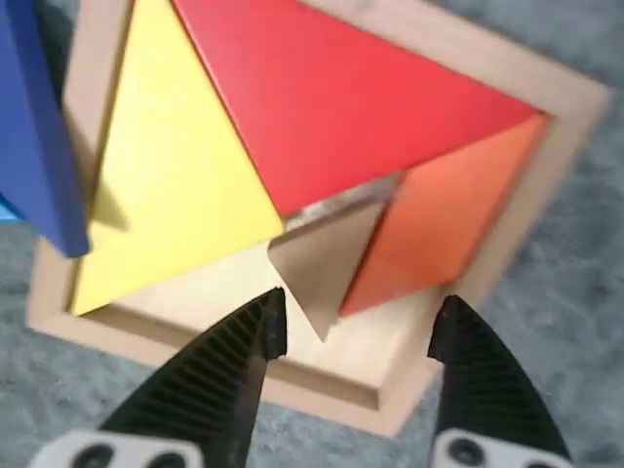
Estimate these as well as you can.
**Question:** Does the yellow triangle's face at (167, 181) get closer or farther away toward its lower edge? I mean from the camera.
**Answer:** Farther away.

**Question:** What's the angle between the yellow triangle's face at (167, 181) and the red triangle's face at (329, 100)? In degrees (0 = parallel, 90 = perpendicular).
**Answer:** 2 deg.

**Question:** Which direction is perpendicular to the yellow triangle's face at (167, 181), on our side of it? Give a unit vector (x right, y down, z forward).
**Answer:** [-0.04, 0.43, -0.90]

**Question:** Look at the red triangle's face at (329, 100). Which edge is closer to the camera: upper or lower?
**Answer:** Upper.

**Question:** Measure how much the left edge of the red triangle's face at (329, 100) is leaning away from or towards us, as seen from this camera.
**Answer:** 0 deg.

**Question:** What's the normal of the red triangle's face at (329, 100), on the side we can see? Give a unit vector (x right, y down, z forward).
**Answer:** [-0.03, 0.46, -0.89]

